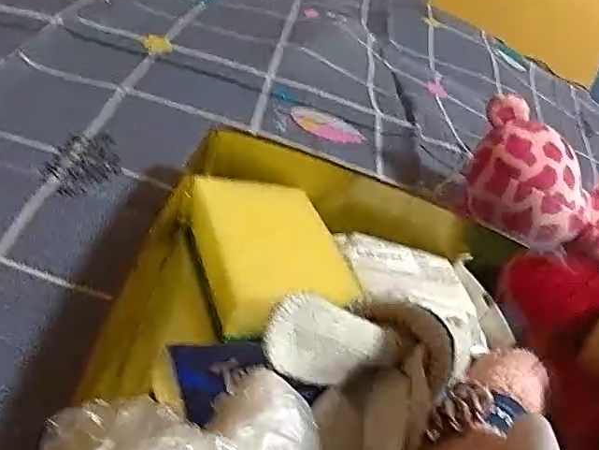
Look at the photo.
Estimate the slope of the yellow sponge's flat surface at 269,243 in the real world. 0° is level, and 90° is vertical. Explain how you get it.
Normal (right, down, forward): x=0.36, y=-0.76, z=-0.55
Up: x=0.36, y=-0.74, z=-0.57
Result: 2 degrees
